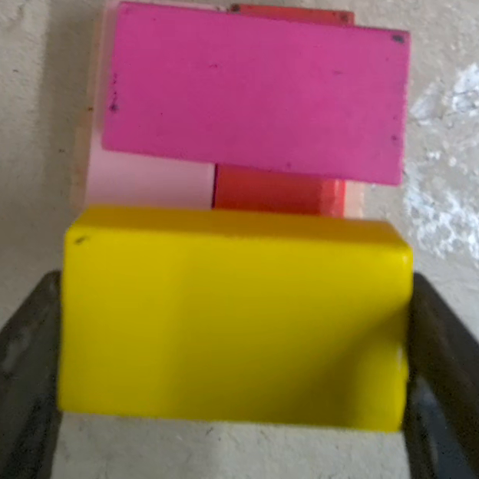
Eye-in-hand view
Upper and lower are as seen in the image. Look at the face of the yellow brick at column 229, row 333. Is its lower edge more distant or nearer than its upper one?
More distant
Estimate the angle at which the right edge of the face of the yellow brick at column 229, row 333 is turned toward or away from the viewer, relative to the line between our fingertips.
2 degrees toward
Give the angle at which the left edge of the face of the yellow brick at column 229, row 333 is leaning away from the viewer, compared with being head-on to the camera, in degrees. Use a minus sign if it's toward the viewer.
2
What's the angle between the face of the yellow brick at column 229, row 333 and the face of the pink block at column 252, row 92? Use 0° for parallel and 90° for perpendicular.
3 degrees
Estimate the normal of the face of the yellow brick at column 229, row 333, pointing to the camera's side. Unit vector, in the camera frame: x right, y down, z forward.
(-0.01, 0.35, -0.94)
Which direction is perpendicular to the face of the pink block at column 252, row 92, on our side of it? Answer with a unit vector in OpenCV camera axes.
(-0.04, 0.30, -0.95)
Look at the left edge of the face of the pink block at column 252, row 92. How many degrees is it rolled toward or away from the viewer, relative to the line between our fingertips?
3 degrees away
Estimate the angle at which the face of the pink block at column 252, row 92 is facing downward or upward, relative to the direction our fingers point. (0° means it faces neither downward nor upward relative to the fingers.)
32 degrees up
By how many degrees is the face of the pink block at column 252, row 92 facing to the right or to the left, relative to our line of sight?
1 degree left
